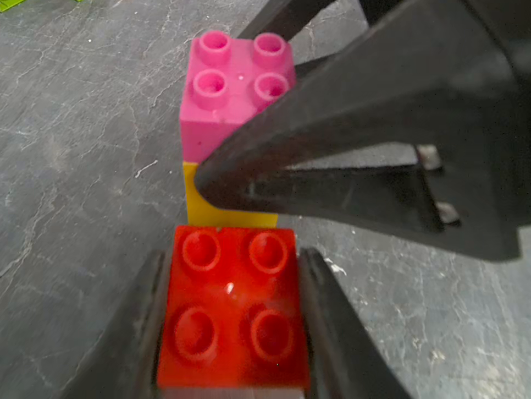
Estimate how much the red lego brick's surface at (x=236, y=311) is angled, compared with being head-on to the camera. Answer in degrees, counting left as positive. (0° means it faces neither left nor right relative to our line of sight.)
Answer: -2
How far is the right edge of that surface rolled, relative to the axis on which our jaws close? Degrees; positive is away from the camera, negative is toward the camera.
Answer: 2
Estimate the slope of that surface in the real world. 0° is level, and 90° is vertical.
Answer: 7 degrees.
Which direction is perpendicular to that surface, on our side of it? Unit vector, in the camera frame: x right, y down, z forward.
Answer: (0.10, -0.36, -0.93)
